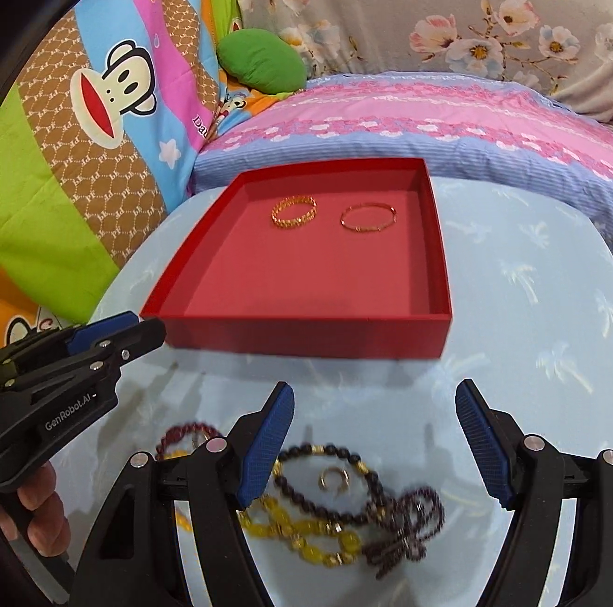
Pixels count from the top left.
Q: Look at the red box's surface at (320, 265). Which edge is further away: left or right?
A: The left edge
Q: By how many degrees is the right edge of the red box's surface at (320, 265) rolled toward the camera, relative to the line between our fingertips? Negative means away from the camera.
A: 3
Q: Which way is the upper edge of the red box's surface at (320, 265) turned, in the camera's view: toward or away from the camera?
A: Away from the camera
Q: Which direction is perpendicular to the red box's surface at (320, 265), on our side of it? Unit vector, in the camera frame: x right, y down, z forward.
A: (-0.24, -0.62, -0.74)
